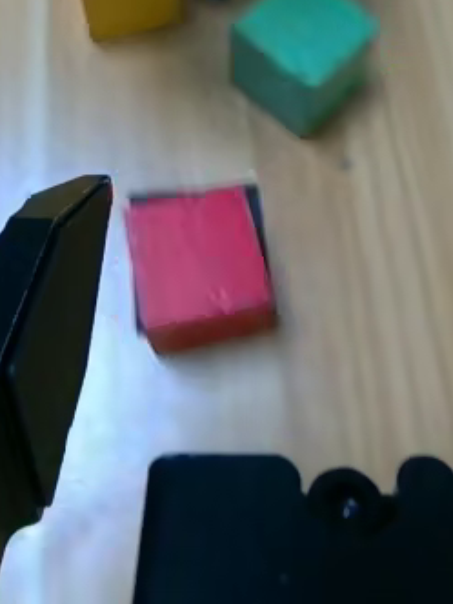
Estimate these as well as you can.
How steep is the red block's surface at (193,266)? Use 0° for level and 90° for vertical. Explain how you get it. Normal (right, down, forward): [0.00, -0.21, -0.98]
Up: [-0.02, -0.25, -0.97]
Result: 3 degrees.
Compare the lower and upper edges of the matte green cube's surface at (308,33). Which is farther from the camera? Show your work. Normal (right, down, forward): [0.02, -0.26, -0.97]
Result: Upper.
